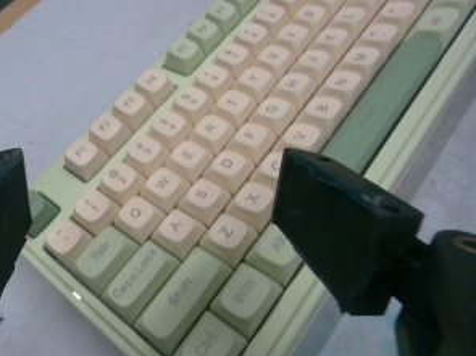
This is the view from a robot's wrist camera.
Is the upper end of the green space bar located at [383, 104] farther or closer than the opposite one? farther
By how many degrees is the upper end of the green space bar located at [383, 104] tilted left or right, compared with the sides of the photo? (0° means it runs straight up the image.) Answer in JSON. {"direction": "right", "degrees": 36}
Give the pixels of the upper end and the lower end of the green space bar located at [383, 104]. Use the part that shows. [434, 34] and [341, 163]
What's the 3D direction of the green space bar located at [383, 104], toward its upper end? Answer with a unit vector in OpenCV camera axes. x=0.55, y=-0.70, z=0.46
